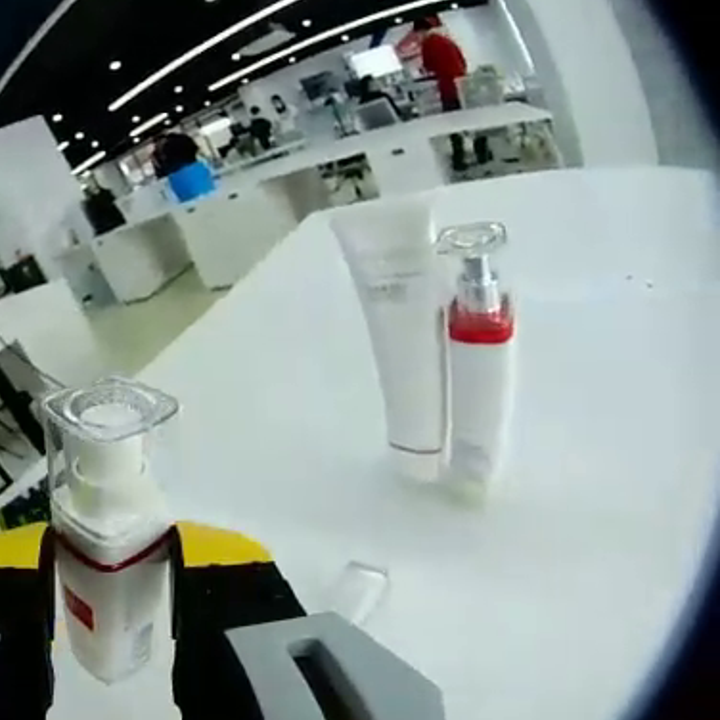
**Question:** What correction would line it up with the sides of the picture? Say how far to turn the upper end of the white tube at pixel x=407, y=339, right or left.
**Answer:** turn it right by 8°

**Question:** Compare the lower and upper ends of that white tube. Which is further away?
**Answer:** lower

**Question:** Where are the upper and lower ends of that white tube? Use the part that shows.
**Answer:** x=375, y=200 and x=416, y=481

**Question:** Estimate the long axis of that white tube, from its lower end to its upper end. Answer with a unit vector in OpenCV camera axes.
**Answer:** [-0.19, -0.85, -0.49]

